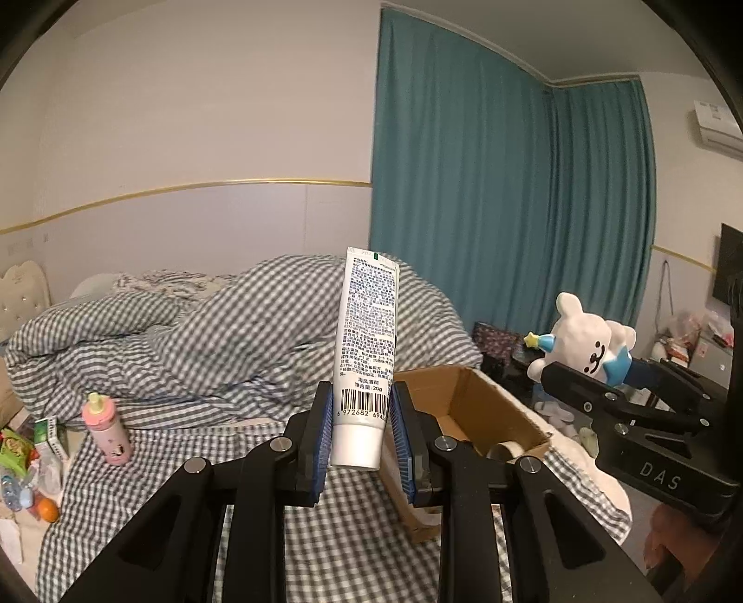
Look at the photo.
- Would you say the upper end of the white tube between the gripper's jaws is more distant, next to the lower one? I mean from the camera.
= Yes.
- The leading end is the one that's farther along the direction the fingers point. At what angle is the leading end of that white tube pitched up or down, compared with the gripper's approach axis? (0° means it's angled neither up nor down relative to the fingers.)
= Up by 44 deg.
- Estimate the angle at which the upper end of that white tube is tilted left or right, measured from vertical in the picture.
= Right by 6 deg.
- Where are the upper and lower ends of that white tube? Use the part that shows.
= (377, 249) and (353, 468)
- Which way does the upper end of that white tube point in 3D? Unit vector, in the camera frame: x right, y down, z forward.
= [0.08, -0.82, 0.56]
